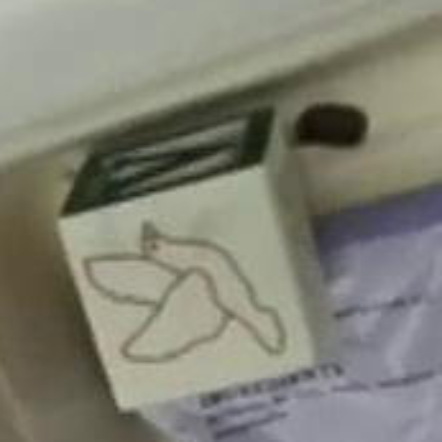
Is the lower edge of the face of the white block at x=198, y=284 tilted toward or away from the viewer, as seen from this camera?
away
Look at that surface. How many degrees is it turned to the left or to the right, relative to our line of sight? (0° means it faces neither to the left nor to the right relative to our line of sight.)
6 deg left
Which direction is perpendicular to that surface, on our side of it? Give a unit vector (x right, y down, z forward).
(-0.08, 0.36, -0.93)
